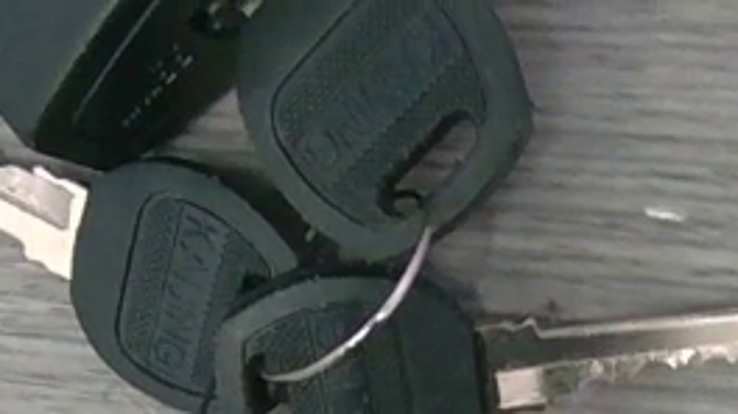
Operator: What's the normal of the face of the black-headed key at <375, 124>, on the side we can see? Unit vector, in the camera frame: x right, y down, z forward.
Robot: x=-0.36, y=0.01, z=-0.93
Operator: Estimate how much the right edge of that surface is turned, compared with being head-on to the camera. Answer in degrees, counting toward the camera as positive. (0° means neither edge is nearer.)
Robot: 21
